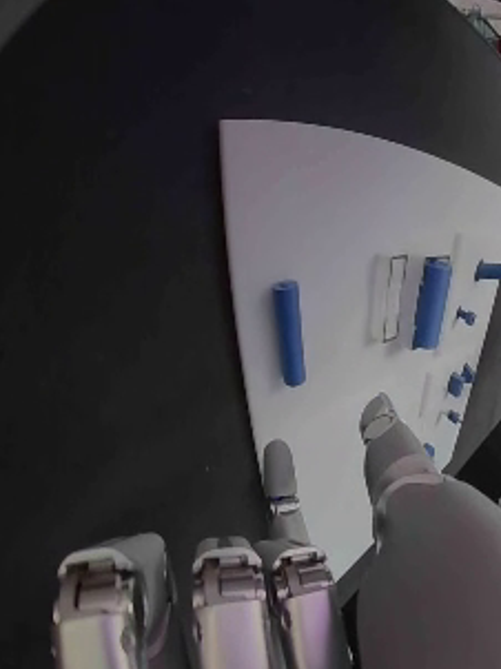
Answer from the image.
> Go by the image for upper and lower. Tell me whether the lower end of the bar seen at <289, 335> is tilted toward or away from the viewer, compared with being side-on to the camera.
away from the viewer
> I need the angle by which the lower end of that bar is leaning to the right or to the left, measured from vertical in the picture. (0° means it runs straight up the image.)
to the right by 5°
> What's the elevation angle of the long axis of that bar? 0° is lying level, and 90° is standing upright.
1°
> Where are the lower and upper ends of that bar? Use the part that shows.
<294, 387> and <284, 281>
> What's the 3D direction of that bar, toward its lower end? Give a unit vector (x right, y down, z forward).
[0.19, 0.91, 0.36]
